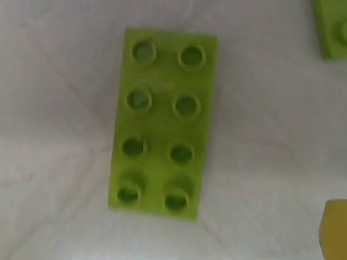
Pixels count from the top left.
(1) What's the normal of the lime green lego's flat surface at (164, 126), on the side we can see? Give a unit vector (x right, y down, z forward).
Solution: (-0.06, 0.17, -0.98)
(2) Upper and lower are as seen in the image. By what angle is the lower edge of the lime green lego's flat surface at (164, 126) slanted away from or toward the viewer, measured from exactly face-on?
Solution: 9° away.
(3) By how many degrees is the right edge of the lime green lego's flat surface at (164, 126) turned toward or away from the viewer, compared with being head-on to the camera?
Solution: 5° toward.
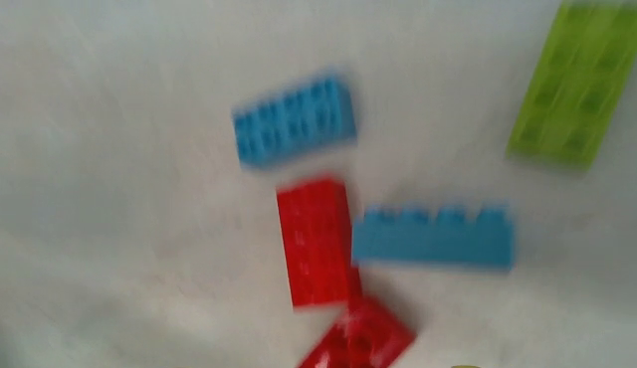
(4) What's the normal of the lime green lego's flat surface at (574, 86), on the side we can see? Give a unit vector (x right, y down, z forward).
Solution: (-0.48, -0.13, -0.87)
